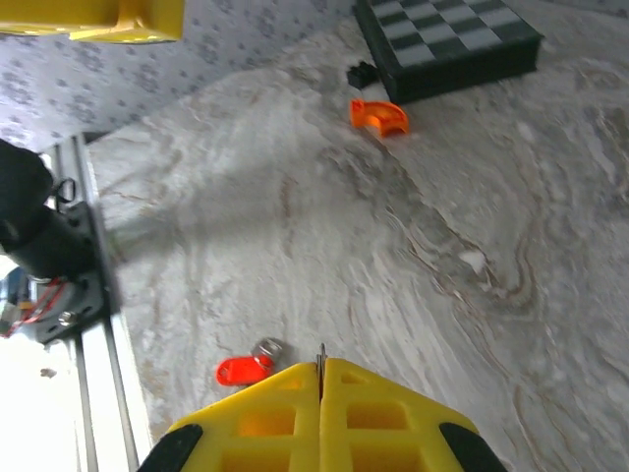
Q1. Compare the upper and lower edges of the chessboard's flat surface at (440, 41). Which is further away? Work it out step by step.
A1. Normal (right, down, forward): [-0.23, -0.62, -0.75]
Result: The upper edge

